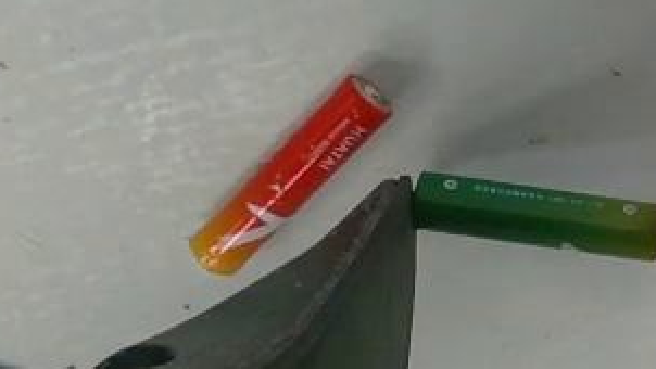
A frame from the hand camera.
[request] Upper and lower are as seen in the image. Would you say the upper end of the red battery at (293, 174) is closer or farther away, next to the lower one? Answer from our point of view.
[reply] Closer
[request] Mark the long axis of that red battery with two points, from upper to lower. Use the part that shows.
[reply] (376, 88) and (204, 265)
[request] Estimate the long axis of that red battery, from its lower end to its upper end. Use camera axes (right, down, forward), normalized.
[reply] x=0.64, y=-0.67, z=-0.37
